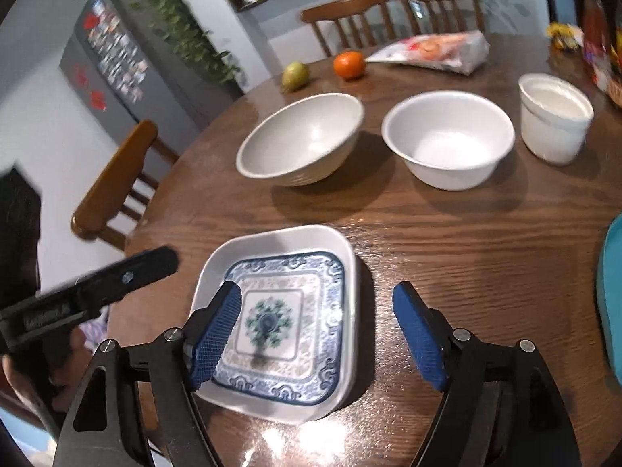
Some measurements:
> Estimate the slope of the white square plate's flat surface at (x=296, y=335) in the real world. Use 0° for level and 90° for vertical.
2 deg
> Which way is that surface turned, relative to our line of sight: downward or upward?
Upward
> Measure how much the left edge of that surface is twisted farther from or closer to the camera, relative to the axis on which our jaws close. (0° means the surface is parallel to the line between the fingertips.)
24 deg farther from the camera
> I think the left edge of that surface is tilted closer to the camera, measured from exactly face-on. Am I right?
No
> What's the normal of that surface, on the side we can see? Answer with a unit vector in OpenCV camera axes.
x=-0.43, y=-0.53, z=-0.73
